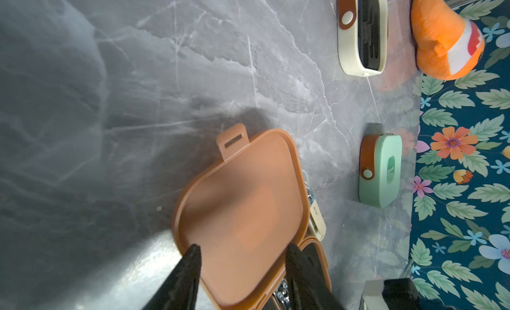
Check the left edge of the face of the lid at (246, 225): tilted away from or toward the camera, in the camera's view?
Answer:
Toward.
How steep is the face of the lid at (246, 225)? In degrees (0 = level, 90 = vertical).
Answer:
4°.
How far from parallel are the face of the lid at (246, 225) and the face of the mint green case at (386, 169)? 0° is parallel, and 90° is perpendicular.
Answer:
4°.
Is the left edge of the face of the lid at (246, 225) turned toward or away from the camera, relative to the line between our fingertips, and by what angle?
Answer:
34° toward.
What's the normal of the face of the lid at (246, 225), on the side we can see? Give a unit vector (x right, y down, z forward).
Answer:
[0.60, 0.02, -0.80]
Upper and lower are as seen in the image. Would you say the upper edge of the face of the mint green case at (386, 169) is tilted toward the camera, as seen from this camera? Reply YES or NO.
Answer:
YES
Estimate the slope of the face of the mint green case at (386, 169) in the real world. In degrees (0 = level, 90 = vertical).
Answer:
1°.
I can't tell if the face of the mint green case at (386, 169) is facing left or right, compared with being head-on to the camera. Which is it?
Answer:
Right.
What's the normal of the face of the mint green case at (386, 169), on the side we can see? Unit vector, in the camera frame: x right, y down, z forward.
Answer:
[0.62, 0.07, -0.78]
